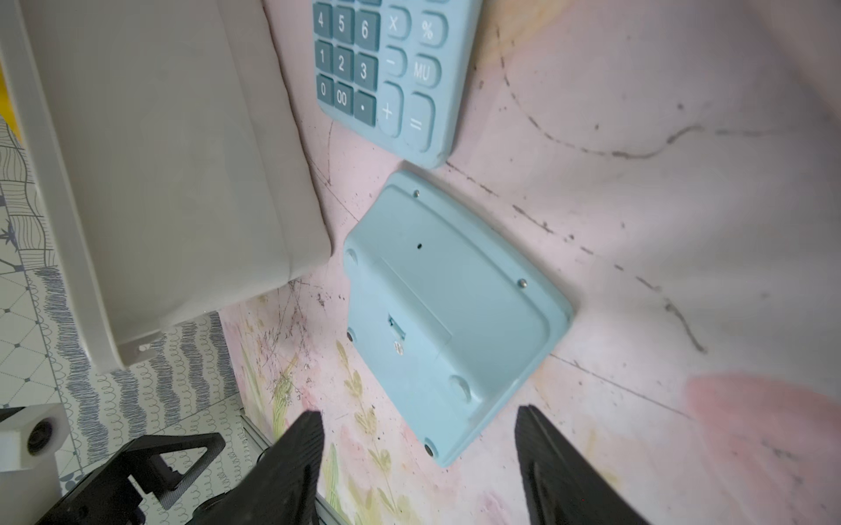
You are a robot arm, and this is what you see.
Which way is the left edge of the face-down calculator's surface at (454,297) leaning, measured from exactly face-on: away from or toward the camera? away
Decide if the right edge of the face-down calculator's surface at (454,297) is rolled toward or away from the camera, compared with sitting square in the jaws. toward
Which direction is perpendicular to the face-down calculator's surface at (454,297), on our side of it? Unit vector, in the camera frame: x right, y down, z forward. (-0.43, -0.21, -0.88)
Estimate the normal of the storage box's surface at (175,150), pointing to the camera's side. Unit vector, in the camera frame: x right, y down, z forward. (0.78, -0.23, -0.57)
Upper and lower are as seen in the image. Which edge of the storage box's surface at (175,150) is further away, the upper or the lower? upper
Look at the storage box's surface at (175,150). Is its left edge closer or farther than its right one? closer
